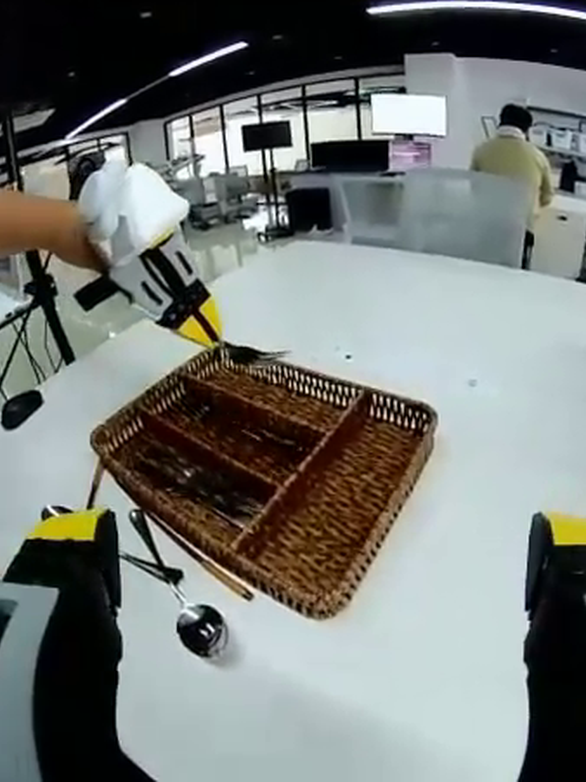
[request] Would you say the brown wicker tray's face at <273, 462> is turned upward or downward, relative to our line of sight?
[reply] Up
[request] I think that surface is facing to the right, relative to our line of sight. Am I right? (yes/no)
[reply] No
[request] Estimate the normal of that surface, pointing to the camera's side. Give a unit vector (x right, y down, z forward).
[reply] [-0.11, -0.78, -0.62]
